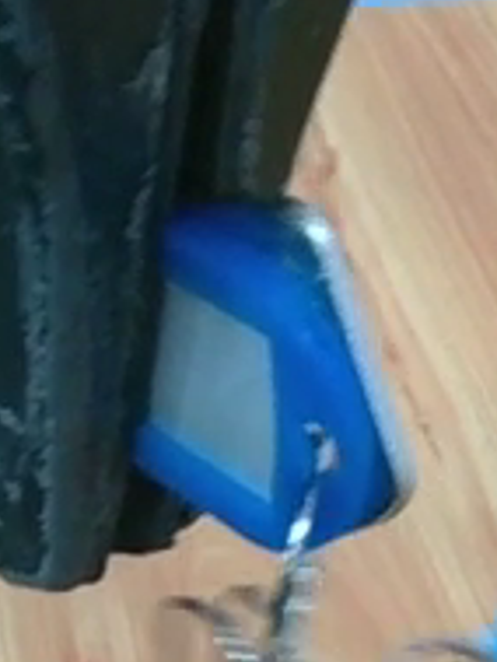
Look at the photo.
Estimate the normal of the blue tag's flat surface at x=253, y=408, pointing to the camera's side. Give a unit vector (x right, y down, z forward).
(-0.68, 0.38, -0.62)
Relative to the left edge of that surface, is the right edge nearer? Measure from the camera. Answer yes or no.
yes
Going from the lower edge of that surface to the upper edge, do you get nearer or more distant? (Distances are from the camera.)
nearer
